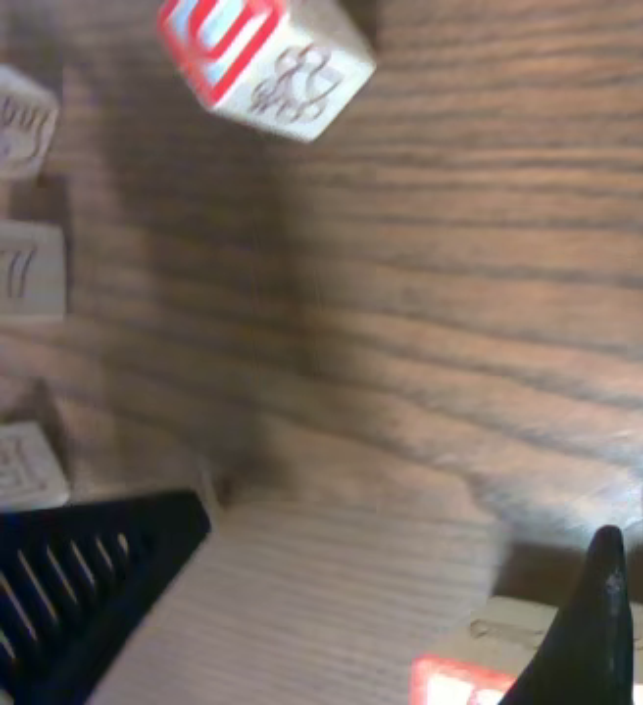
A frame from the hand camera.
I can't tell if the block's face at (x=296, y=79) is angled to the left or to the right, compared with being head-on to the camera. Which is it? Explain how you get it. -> Normal (right, down, forward): x=0.49, y=0.79, z=-0.38
Result: right
